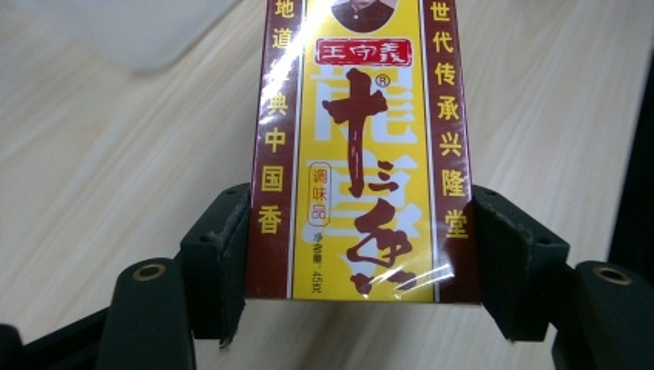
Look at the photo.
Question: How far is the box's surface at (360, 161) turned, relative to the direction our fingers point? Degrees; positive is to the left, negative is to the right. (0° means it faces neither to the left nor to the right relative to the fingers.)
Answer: 2

